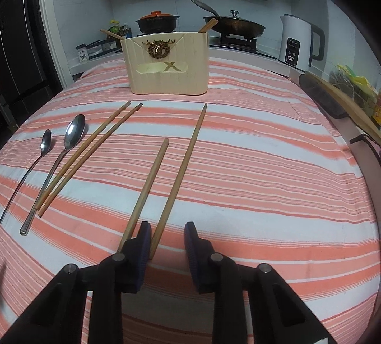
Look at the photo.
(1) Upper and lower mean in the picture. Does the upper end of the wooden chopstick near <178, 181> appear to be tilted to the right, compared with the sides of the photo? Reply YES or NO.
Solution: YES
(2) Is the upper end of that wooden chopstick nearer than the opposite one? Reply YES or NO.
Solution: NO
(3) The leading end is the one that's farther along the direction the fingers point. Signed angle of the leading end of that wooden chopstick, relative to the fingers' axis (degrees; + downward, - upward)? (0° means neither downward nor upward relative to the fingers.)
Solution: -41
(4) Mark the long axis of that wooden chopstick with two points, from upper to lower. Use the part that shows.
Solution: <206, 103> and <148, 258>
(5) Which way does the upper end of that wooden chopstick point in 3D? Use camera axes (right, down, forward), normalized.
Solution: x=0.25, y=-0.74, z=0.63
